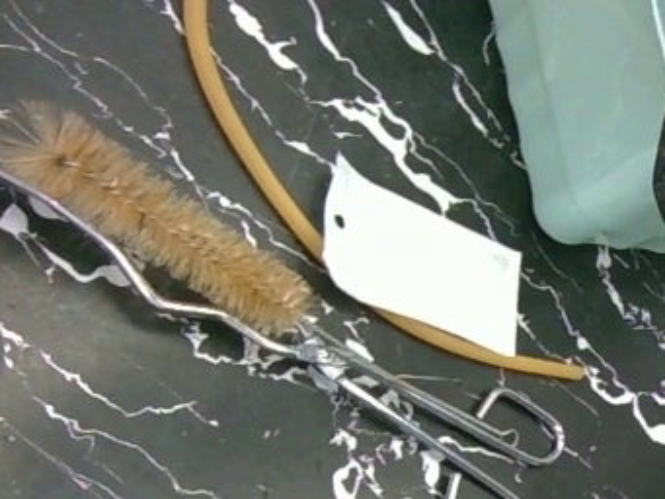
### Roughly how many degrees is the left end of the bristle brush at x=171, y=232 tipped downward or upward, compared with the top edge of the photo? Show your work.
Ends: left x=5, y=121; right x=303, y=321
Result: 34° upward.

